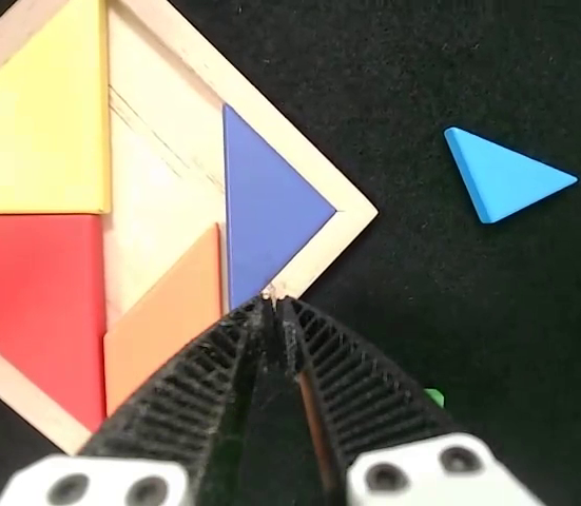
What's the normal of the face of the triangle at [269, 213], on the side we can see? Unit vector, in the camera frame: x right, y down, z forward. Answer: (0.02, 0.03, -1.00)
